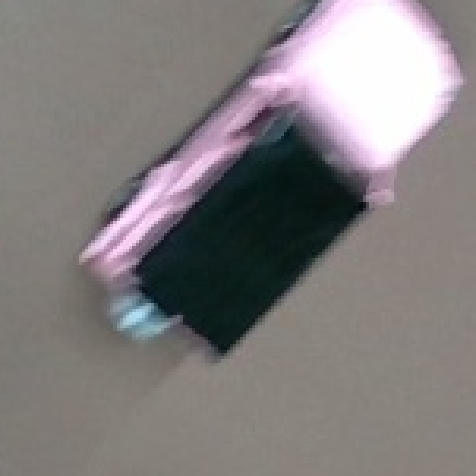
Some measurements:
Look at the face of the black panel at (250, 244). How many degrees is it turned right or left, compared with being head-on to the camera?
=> Right by 12°
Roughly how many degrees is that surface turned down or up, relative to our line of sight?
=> Down by 17°
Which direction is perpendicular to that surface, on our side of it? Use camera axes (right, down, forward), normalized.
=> [0.18, 0.29, -0.94]
